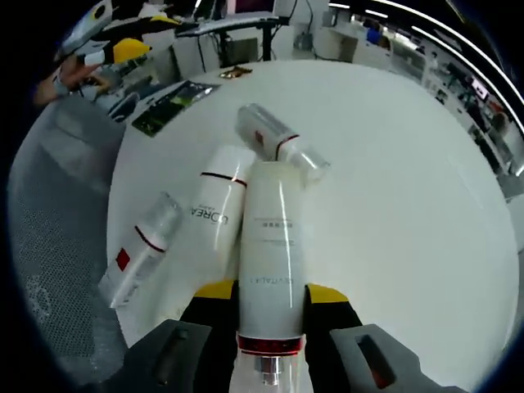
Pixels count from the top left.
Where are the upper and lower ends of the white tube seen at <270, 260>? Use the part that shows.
<274, 162> and <267, 356>
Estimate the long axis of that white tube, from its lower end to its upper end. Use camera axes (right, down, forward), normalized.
x=0.06, y=-0.86, z=0.51
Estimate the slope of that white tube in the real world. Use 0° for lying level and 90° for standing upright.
1 degree
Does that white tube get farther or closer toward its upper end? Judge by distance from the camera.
Farther
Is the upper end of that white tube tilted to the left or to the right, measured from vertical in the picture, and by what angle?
2 degrees right
